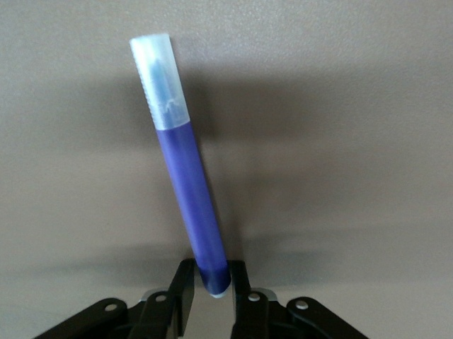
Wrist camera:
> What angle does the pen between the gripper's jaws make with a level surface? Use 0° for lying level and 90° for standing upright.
2 degrees
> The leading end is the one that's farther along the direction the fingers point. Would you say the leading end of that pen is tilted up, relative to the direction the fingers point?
no
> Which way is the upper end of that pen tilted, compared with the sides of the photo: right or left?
left
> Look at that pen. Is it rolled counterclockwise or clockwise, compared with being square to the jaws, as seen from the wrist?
counterclockwise
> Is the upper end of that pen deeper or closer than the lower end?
closer
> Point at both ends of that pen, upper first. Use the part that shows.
(149, 34) and (221, 296)
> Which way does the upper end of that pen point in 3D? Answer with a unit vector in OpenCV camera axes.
x=-0.20, y=-0.92, z=-0.34
